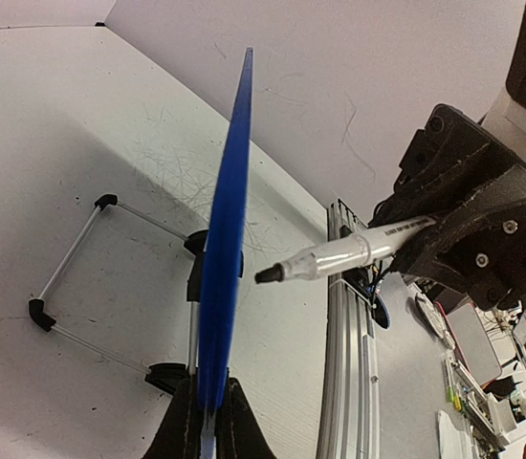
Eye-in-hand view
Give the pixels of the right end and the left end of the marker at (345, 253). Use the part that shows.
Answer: (435, 219) and (255, 282)
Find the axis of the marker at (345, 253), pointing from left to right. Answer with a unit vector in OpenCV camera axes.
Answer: (0.85, -0.19, 0.49)
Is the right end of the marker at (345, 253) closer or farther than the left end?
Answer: farther
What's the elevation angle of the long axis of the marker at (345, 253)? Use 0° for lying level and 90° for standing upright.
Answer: 26 degrees
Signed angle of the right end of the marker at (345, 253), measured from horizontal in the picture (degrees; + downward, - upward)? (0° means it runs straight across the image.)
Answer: -19
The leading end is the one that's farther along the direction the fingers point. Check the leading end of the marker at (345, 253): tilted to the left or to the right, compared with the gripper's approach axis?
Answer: right
